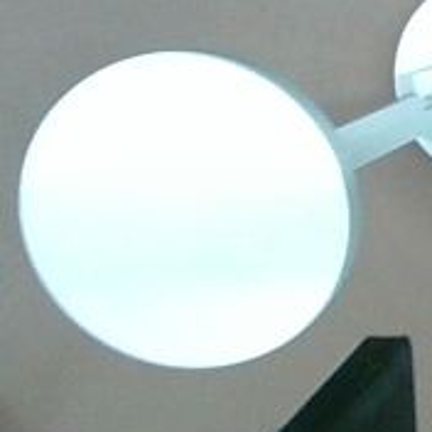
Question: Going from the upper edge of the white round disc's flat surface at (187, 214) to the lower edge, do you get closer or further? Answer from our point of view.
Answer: Further.

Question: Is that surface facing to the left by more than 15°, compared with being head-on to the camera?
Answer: Yes.

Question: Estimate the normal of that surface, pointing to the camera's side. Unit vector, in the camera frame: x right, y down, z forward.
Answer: (-0.44, 0.29, -0.85)

